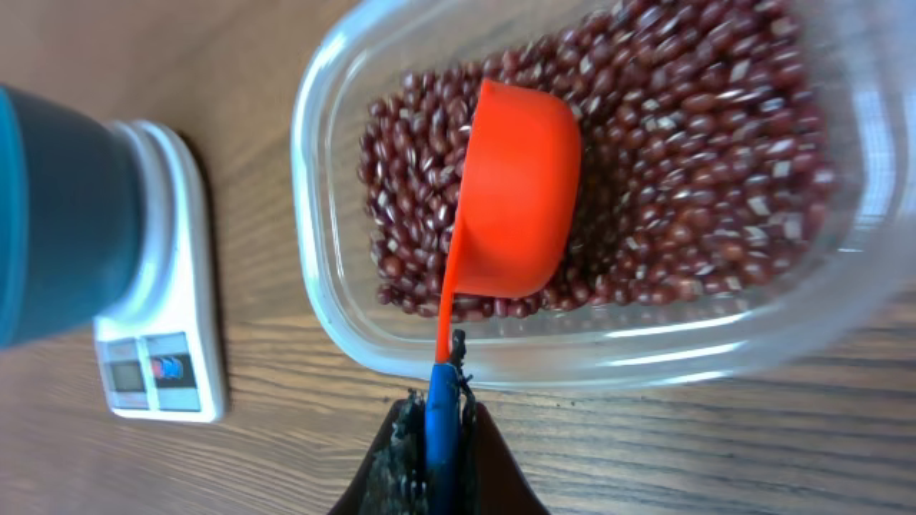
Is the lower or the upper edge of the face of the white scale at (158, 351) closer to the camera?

Upper.

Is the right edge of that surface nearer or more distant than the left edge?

Nearer.

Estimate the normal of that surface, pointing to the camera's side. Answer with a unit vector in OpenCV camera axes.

x=-0.52, y=0.10, z=-0.85

